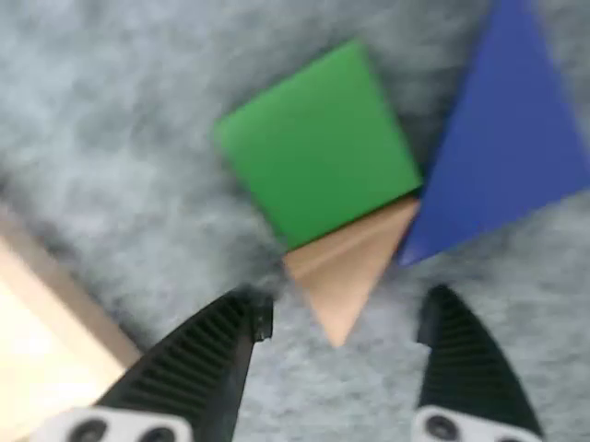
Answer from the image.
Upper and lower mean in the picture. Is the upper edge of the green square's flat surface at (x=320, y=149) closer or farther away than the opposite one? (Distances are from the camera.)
closer
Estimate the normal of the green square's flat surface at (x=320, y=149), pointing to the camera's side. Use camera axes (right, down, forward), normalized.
[-0.05, 0.38, -0.92]
